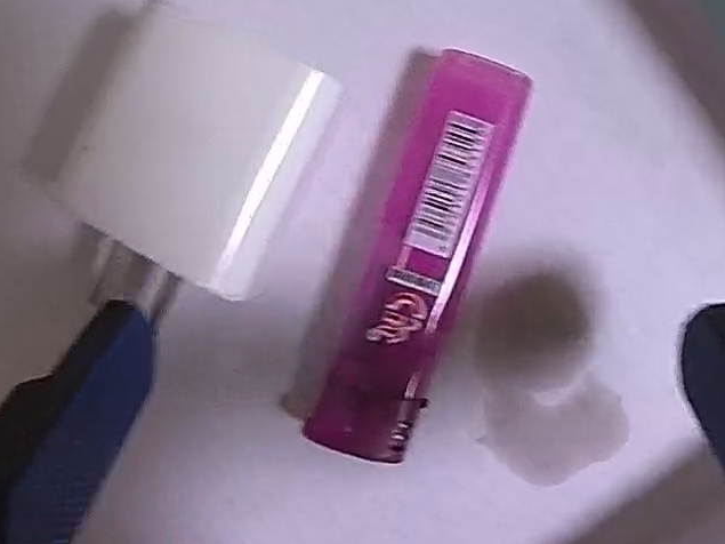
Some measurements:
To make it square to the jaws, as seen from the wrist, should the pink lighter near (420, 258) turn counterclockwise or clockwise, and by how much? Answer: Turn it counterclockwise by 21 degrees.
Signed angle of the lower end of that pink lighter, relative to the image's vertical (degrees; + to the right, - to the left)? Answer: -19
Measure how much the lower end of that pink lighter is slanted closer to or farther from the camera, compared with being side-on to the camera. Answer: Farther from the camera by 1 degree.
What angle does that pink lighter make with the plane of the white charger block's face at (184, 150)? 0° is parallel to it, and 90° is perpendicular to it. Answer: 0 degrees.
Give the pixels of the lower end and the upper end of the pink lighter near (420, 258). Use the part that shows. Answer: (348, 456) and (488, 58)
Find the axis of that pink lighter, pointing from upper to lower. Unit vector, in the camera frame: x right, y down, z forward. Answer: [-0.33, 0.94, 0.06]
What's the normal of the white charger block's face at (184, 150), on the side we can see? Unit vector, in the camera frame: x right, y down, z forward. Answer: [-0.04, 0.05, -1.00]
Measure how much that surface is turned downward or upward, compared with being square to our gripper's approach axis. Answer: Upward by 25 degrees.
